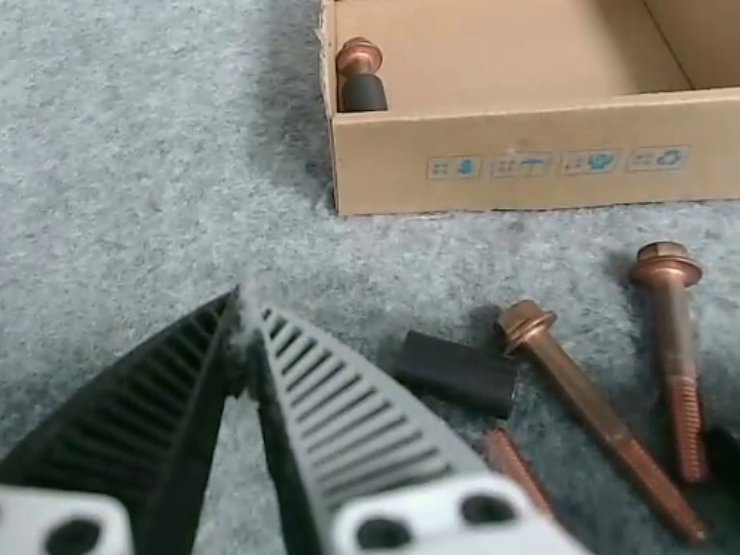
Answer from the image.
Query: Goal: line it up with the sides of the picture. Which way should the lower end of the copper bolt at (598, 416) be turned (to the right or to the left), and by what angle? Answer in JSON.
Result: {"turn": "left", "degrees": 39}
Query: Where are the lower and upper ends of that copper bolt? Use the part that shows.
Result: (699, 543) and (510, 306)
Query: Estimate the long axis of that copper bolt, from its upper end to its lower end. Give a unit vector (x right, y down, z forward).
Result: x=0.51, y=0.76, z=-0.39
